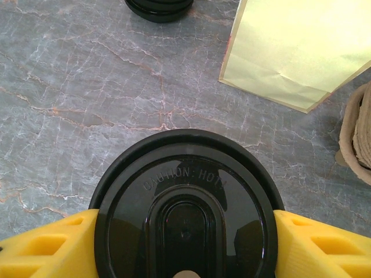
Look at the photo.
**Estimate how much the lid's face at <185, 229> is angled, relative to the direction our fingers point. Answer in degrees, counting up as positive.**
41

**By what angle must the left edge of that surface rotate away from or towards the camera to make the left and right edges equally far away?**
Turn it 3 degrees away from the camera

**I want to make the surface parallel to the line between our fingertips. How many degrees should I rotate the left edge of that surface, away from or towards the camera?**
Turn it 3 degrees away from the camera

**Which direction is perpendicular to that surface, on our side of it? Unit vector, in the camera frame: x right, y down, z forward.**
(0.05, -0.25, -0.97)

